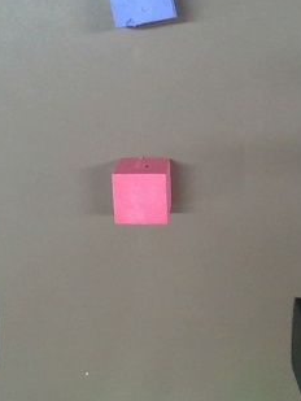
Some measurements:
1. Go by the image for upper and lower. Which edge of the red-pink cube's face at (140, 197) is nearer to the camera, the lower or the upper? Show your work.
Normal (right, down, forward): (-0.10, 0.36, -0.93)
Result: the upper edge
